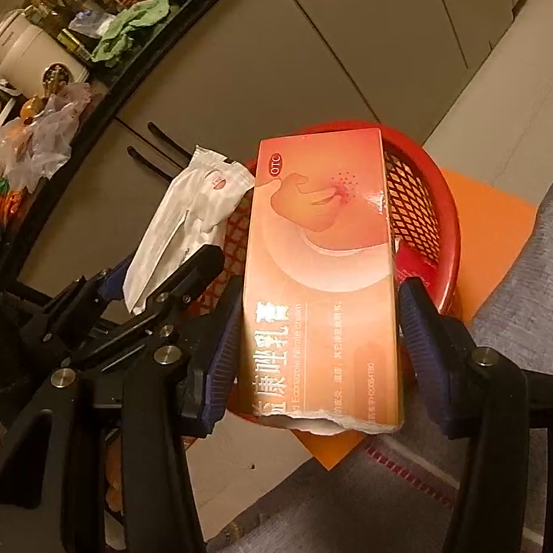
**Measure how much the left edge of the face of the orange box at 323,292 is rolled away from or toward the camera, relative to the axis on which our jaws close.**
6° away

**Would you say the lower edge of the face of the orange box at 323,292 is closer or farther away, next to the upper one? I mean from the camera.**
closer

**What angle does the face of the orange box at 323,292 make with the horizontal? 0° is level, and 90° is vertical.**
23°

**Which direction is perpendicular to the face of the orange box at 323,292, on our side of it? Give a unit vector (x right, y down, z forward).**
x=-0.22, y=-0.30, z=-0.93

